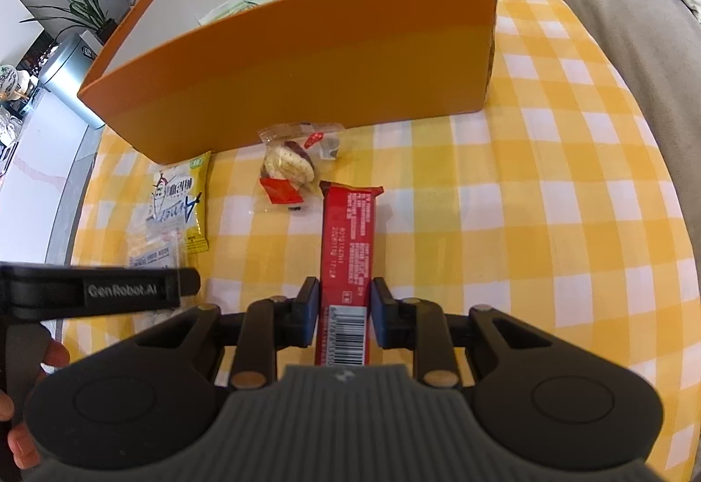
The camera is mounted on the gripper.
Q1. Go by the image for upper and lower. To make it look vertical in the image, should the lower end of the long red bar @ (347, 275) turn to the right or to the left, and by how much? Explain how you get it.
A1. Ends: lower (341, 366); upper (353, 183)
Result: Turn it right by 4 deg.

